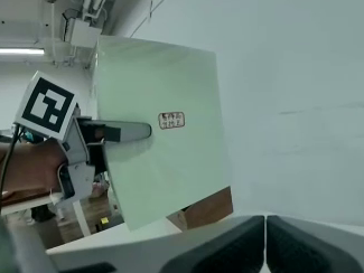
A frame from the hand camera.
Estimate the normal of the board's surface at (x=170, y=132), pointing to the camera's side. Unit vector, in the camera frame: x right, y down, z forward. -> [0.44, 0.03, -0.90]
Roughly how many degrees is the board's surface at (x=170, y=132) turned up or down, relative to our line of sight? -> 1° down
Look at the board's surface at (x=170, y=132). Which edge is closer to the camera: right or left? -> Left
